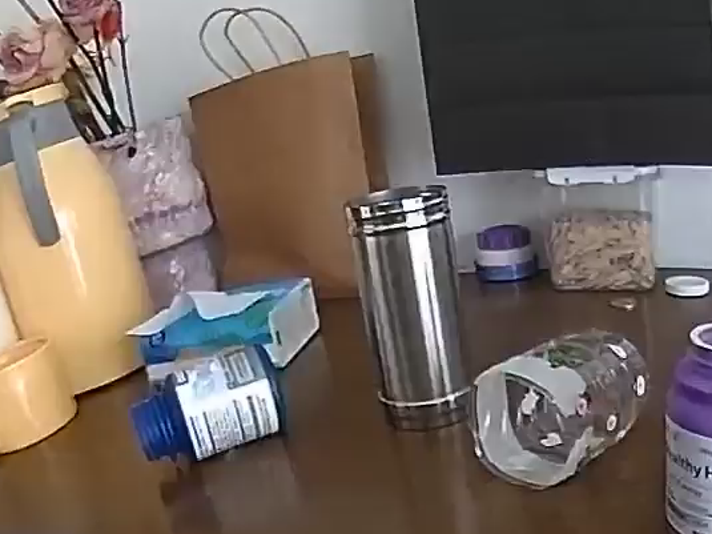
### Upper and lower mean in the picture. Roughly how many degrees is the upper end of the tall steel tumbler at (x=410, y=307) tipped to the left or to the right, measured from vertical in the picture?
to the left by 8°

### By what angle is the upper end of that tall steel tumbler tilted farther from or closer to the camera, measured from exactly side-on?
closer to the camera by 13°

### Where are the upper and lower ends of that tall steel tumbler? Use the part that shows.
(x=394, y=188) and (x=428, y=428)

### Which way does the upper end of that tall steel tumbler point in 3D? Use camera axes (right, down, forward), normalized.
(-0.16, -0.97, -0.17)

